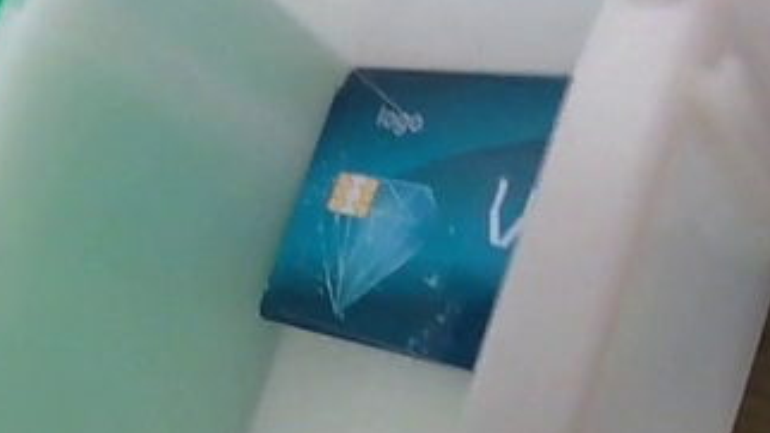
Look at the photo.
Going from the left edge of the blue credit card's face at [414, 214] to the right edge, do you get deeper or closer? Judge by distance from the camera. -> Closer
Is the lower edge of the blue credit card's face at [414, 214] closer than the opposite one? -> Yes
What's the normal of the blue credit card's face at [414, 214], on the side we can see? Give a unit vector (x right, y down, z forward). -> (-0.56, -0.36, -0.75)
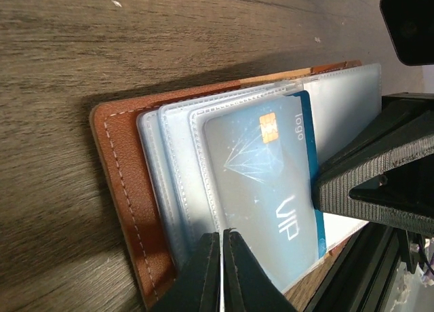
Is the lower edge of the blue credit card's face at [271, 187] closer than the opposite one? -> No
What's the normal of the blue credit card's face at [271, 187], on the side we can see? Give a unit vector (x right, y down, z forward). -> (0.56, 0.10, -0.82)
